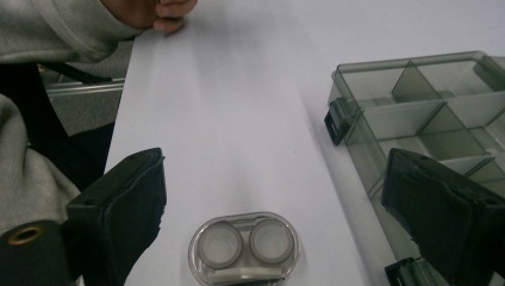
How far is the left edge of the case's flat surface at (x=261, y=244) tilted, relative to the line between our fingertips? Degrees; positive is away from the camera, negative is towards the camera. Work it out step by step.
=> Normal (right, down, forward): x=-0.03, y=-0.55, z=-0.83
Line between the fingertips: x=1.00, y=0.01, z=0.01
Result: 2
